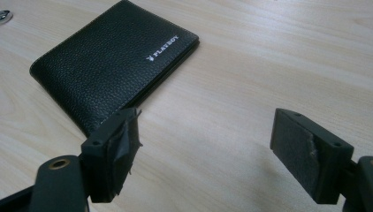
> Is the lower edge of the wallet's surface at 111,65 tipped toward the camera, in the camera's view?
Yes
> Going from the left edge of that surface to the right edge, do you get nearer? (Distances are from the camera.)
Yes
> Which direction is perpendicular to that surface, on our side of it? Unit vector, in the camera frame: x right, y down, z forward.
x=-0.11, y=-0.45, z=-0.89
